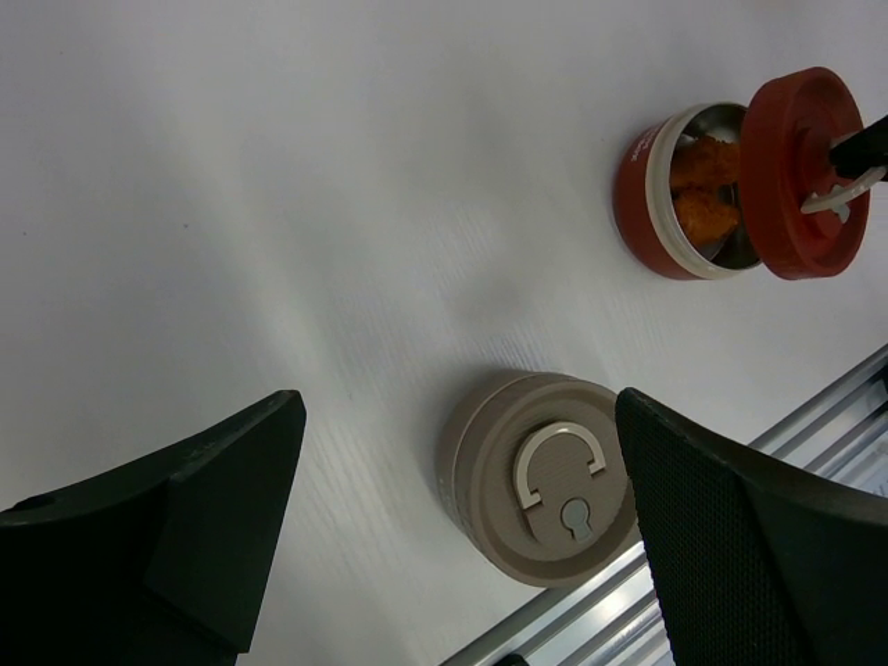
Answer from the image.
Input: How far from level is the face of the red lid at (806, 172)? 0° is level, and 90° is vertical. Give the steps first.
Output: Normal (right, down, forward): x=0.46, y=0.04, z=-0.89
Up: x=0.35, y=0.02, z=-0.94
Result: 7 deg
